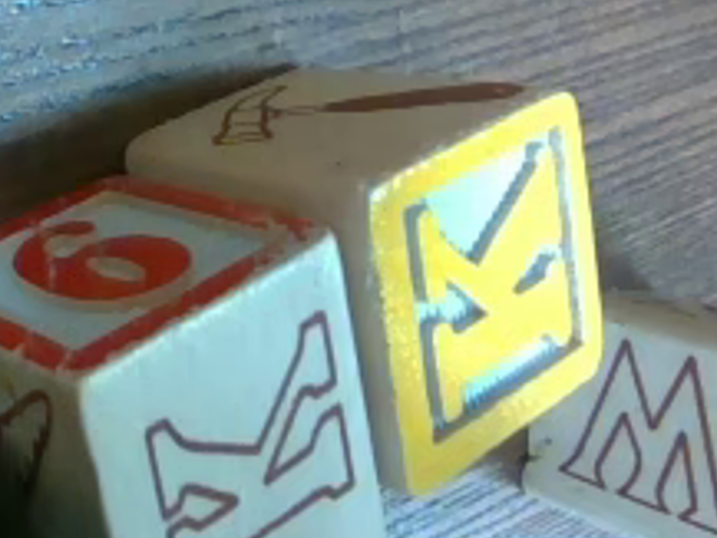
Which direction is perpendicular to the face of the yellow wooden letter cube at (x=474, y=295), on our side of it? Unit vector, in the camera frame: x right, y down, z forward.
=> x=0.78, y=0.16, z=-0.61
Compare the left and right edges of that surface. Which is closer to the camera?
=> left
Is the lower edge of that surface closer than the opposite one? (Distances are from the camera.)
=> no
